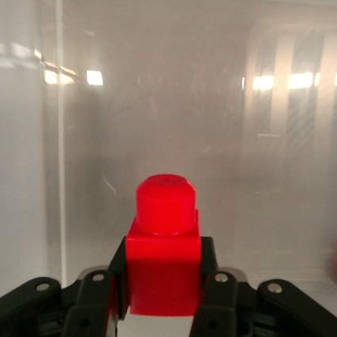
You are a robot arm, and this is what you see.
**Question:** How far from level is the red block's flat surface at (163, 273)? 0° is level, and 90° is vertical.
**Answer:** 7°

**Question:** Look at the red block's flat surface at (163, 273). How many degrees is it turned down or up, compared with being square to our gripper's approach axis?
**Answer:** 0°

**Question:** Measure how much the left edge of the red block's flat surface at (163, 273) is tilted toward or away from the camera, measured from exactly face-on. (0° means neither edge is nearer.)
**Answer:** 5° away

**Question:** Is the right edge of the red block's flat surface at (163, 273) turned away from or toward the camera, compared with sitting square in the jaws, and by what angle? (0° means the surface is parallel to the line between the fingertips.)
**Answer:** 1° toward

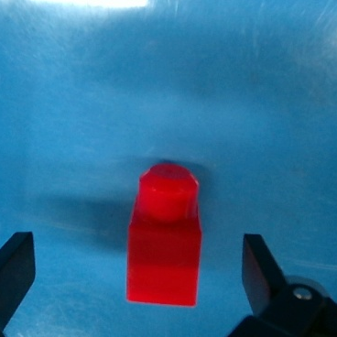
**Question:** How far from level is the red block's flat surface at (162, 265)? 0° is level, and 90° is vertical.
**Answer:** 4°

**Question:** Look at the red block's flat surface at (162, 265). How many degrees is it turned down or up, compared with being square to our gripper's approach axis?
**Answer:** 6° down

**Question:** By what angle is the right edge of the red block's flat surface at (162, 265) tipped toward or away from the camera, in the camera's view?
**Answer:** 3° toward

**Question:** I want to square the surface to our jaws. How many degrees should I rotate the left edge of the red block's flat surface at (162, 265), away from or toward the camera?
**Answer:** turn it 3° toward the camera

